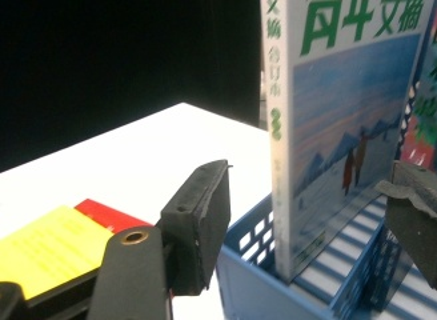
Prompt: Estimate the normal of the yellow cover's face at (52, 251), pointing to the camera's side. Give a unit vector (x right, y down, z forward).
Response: x=-0.09, y=-0.83, z=-0.55

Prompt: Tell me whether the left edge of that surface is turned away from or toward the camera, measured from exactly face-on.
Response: Away from the camera

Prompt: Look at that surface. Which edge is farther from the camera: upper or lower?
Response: The upper edge

